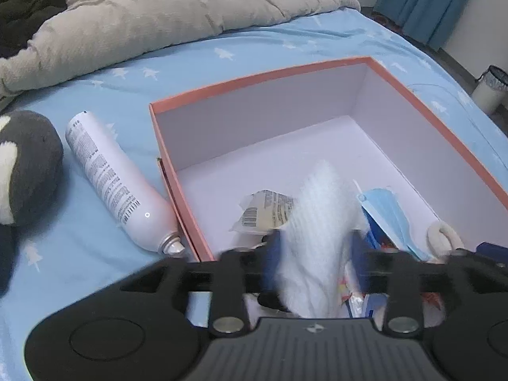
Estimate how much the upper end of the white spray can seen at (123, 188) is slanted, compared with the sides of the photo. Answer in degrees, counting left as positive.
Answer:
36
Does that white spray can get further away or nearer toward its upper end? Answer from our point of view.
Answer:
Further away
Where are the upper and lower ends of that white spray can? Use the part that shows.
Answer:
(75, 115) and (179, 256)
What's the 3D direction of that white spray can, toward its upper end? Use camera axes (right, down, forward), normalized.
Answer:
(-0.72, -0.65, 0.25)
